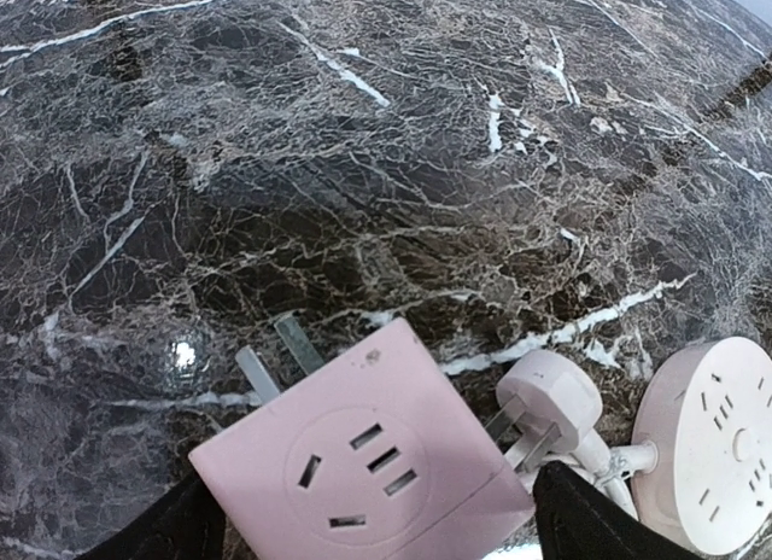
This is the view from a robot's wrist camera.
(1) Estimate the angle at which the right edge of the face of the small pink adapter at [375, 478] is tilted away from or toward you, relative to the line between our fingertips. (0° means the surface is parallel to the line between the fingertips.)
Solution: 7° away from me.
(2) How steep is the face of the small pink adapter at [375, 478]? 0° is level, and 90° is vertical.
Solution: 1°.
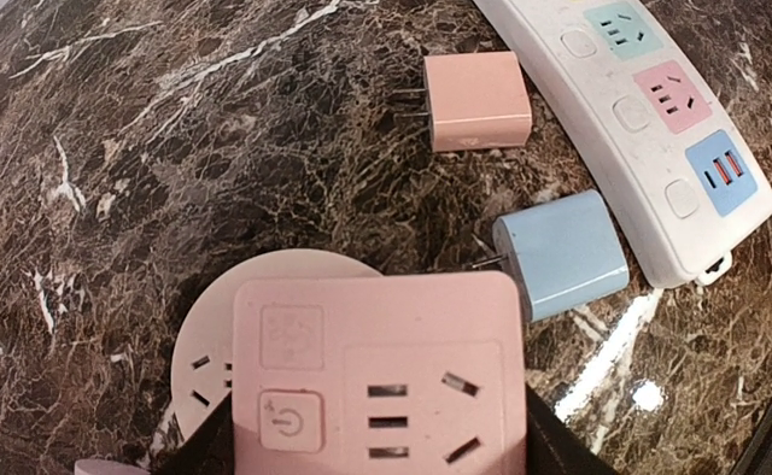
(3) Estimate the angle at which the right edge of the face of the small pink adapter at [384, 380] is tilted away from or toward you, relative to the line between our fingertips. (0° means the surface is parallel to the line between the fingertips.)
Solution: 1° toward me.
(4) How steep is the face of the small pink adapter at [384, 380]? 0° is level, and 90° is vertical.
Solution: 3°.
